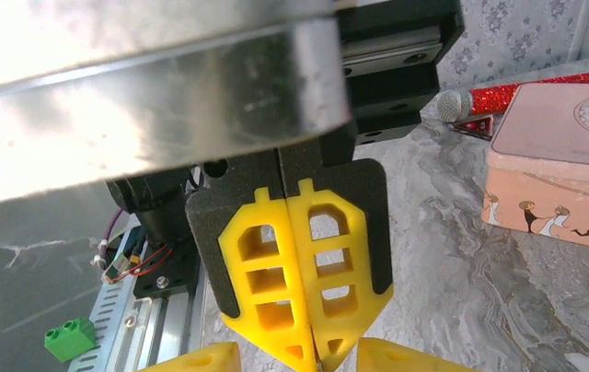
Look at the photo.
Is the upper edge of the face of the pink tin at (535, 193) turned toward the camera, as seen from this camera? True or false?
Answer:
true
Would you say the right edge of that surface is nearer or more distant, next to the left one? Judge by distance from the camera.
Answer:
nearer
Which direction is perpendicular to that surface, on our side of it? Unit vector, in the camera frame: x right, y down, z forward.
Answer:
[-0.55, 0.57, -0.61]
